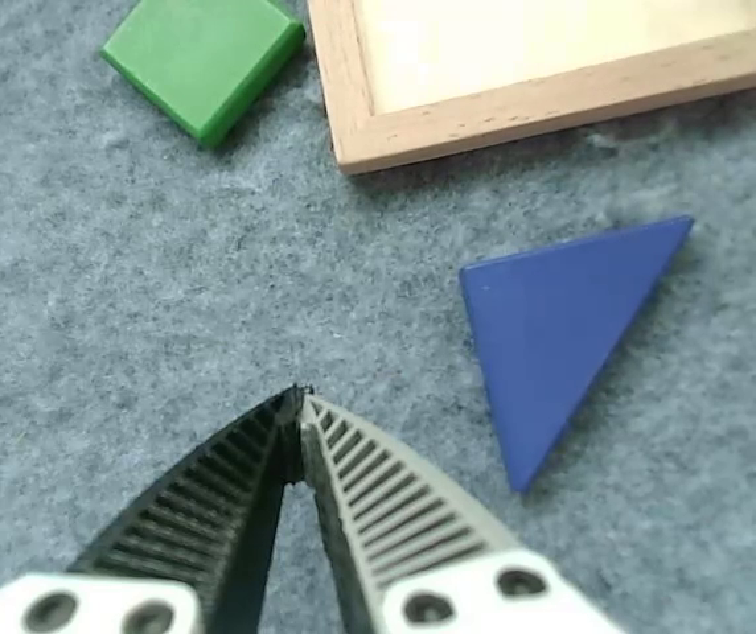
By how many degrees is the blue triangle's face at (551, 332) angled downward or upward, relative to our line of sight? Upward by 1°
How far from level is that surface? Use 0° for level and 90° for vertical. 2°
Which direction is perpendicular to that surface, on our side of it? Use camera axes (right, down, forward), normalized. x=-0.08, y=-0.05, z=-1.00
